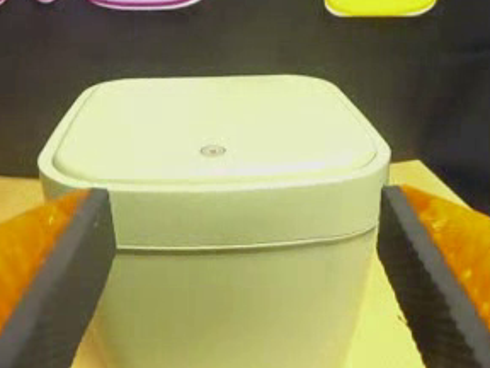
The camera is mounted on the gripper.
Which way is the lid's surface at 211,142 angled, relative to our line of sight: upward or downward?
Up.

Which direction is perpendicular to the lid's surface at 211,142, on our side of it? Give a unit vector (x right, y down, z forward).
x=-0.01, y=-0.87, z=-0.49

